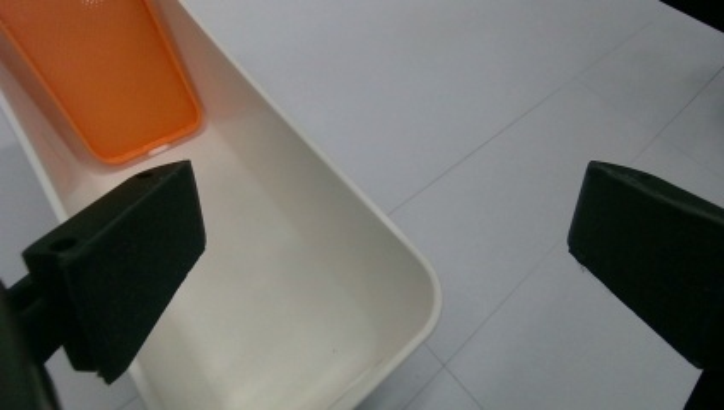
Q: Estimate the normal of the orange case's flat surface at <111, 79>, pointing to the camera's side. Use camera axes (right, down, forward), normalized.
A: [0.58, 0.37, -0.73]
